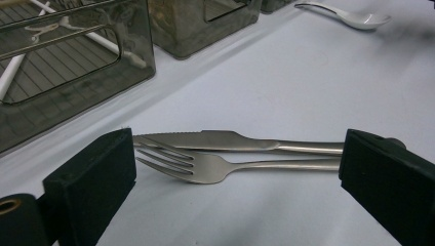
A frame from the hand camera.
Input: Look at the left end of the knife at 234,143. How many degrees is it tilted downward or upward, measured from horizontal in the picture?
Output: 4 degrees upward.
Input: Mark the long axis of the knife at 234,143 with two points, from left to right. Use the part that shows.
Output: 133,136 and 343,149
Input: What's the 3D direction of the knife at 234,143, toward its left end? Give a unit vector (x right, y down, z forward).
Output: (-1.00, -0.07, -0.02)
